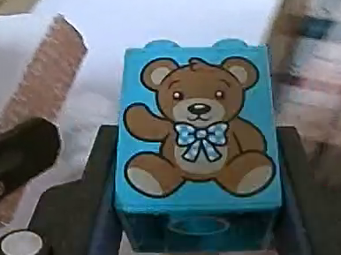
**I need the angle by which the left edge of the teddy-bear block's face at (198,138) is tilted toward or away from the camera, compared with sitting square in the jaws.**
Away from the camera by 2 deg

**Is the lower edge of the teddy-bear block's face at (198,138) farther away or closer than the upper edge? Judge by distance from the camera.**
Closer

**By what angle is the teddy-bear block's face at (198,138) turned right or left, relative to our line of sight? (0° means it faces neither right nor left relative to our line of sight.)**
Left by 2 deg

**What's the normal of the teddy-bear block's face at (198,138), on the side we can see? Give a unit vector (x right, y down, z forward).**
(-0.07, -0.46, -0.89)

